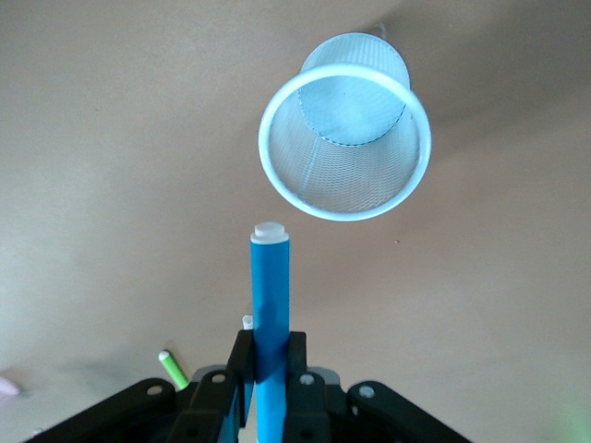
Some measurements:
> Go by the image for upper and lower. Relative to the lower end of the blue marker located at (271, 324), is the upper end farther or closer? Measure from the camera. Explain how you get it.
Ends: upper (272, 222); lower (270, 442)
Axis, lower to upper (right, down, forward): [0.02, -0.98, -0.20]
Result: closer
